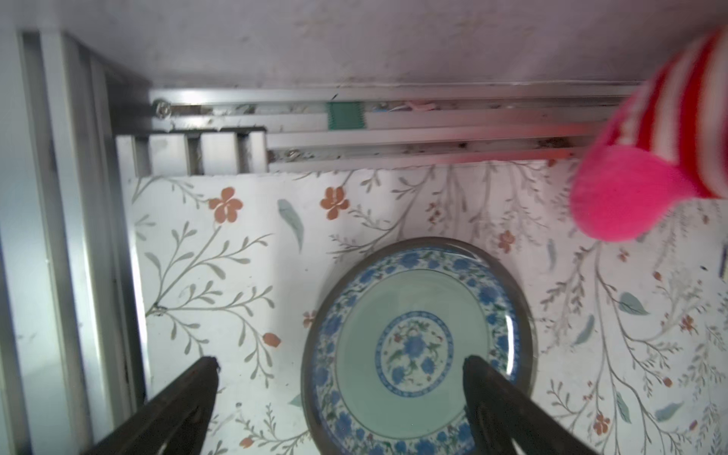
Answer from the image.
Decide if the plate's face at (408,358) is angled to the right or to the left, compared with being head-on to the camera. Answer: right
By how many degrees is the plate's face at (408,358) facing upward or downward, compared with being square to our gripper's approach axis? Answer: up by 24°
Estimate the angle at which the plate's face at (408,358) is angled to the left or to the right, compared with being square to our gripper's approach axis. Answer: right by 11°
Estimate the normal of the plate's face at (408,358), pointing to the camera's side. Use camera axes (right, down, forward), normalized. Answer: (0.21, 0.06, -0.98)
